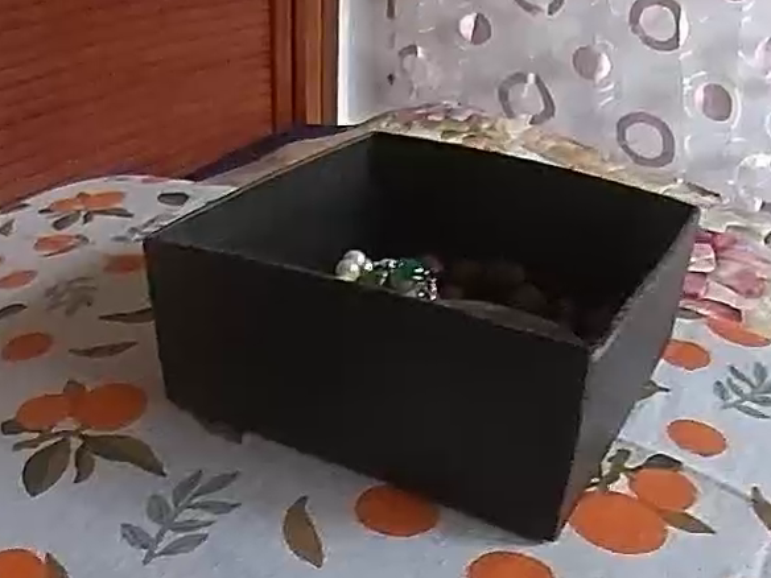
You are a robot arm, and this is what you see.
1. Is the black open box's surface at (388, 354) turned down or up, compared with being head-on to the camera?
down
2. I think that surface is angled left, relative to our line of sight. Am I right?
yes
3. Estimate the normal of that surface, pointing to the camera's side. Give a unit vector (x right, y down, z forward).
(-0.49, 0.38, -0.78)
